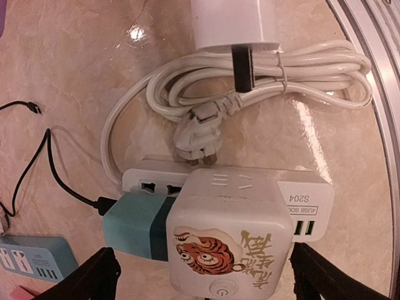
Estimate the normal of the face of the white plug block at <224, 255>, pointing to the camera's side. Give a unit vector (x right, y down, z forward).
[-0.15, 0.22, -0.96]
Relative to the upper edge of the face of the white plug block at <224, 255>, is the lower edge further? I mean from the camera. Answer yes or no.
yes
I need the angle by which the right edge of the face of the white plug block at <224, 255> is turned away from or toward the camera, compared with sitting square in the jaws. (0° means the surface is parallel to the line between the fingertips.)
toward the camera by 8 degrees
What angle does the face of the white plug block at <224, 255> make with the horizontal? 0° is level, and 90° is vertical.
5 degrees
